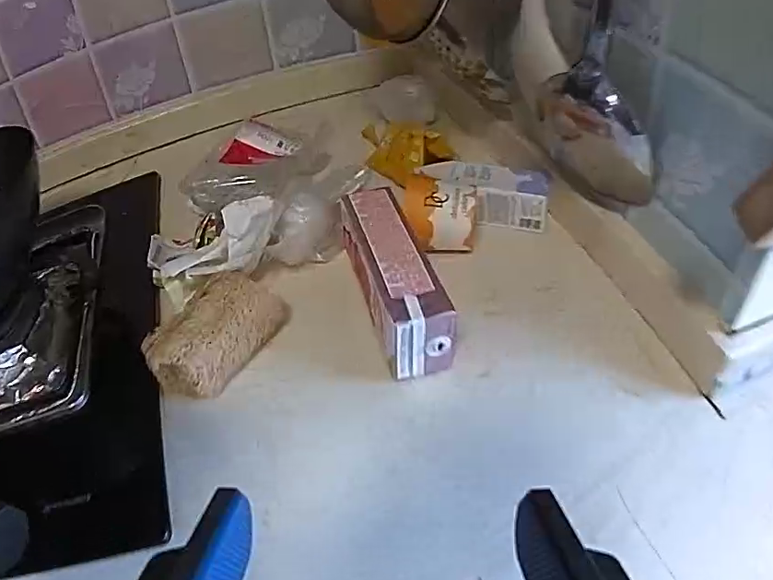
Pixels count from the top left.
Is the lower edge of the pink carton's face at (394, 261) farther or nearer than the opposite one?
nearer

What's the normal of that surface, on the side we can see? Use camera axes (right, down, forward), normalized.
x=-0.06, y=-0.72, z=-0.69

